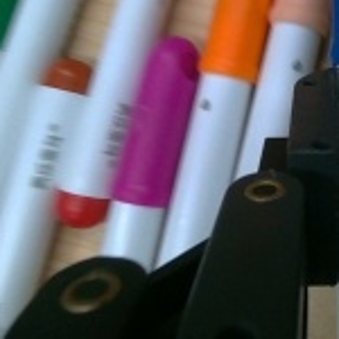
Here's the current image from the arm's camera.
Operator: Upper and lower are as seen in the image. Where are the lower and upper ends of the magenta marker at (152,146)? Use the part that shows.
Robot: (124,265) and (178,38)
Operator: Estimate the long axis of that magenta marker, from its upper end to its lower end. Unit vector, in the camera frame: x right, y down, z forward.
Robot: x=-0.20, y=0.98, z=0.08
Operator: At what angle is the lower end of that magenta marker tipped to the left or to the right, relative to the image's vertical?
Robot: 13° to the left
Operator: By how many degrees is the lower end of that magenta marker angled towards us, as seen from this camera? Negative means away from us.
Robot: -3
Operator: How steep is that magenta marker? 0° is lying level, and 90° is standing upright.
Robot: 0°
